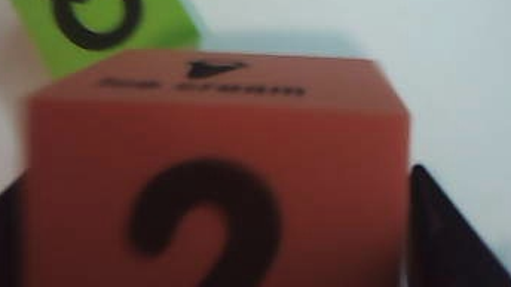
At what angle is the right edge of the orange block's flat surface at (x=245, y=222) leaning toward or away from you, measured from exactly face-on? 6 degrees toward
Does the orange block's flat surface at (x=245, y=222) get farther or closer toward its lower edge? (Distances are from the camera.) farther
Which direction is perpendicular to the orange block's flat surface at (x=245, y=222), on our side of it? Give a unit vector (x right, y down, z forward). x=-0.08, y=0.33, z=-0.94
